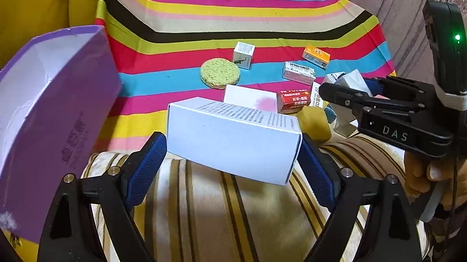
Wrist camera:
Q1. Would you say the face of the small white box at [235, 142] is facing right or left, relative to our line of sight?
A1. left

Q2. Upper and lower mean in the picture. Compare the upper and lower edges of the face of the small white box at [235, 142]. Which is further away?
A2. the lower edge

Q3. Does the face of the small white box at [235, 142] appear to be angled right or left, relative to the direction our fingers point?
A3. left

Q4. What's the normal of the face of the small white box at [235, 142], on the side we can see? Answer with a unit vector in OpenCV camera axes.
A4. [-0.28, 0.24, -0.93]

